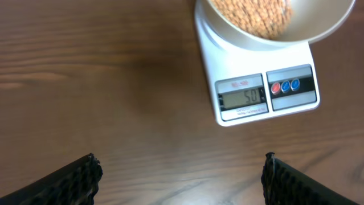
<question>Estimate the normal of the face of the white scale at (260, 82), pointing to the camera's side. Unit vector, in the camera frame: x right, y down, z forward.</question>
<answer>x=0.06, y=-0.02, z=-1.00</answer>
